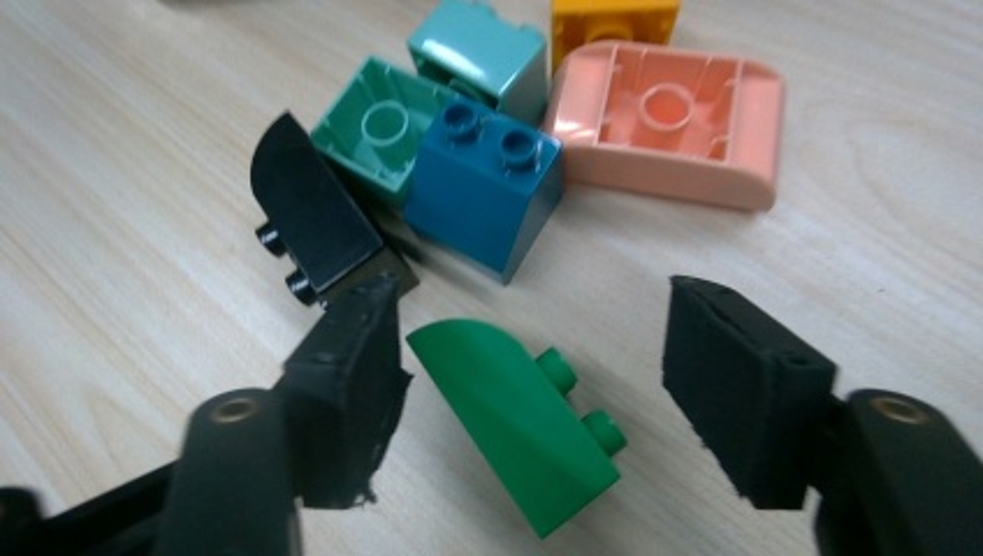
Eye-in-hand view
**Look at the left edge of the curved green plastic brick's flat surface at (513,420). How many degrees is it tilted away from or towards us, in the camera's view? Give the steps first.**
Normal (right, down, forward): [-0.10, -0.30, -0.95]
Result: away by 3 degrees

